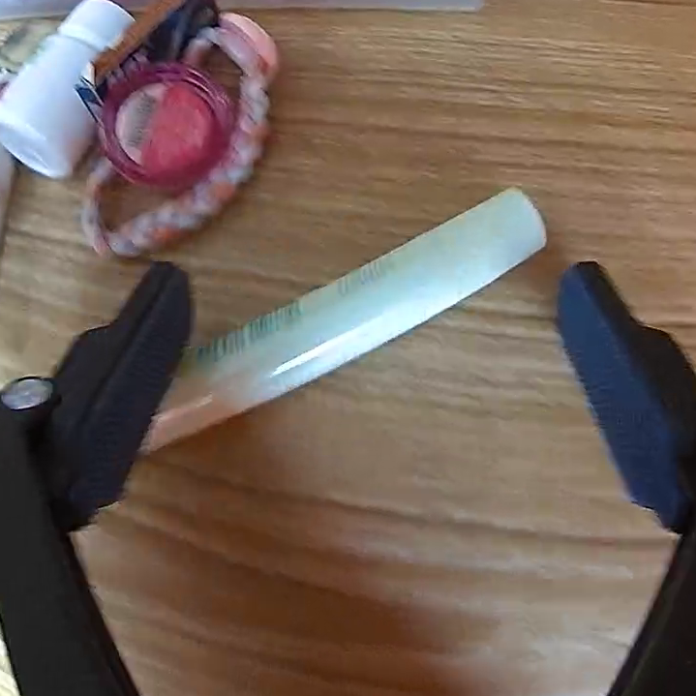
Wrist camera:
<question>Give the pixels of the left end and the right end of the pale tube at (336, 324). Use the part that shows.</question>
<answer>(129, 424) and (536, 209)</answer>
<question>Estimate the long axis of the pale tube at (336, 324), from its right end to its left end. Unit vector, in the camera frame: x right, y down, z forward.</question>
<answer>(-0.88, 0.48, 0.06)</answer>
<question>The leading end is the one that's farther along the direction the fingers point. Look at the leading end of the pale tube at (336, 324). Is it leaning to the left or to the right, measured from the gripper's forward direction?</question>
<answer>To the right</answer>
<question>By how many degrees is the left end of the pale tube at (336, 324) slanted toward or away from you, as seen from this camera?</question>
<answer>4 degrees away from me</answer>
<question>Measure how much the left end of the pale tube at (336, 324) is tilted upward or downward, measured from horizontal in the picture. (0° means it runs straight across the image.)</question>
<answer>28 degrees downward</answer>
